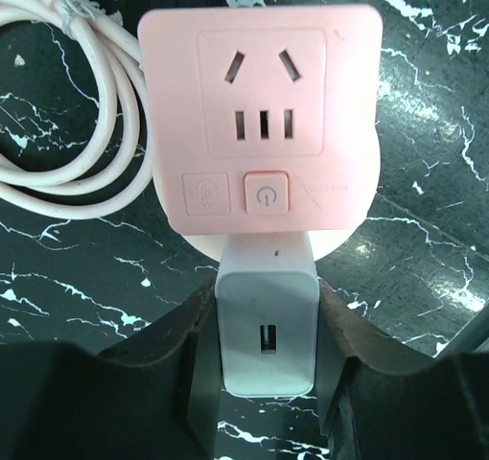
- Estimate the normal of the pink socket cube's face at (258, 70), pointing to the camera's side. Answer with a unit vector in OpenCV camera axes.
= [-0.05, 0.43, -0.90]
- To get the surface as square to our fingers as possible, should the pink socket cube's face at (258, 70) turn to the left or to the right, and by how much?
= turn it 2° to the left
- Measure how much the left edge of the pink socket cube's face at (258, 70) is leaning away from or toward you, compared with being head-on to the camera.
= 1° away from me
